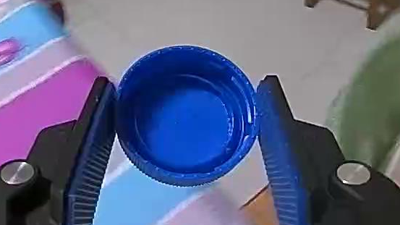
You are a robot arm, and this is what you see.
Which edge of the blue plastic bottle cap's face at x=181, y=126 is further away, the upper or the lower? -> The upper edge
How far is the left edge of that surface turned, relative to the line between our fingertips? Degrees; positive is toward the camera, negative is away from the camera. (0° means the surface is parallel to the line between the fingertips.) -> -3
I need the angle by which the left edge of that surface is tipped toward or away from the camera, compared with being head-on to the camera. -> Away from the camera by 2°
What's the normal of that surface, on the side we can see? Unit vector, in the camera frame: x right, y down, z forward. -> x=0.00, y=-0.31, z=-0.95
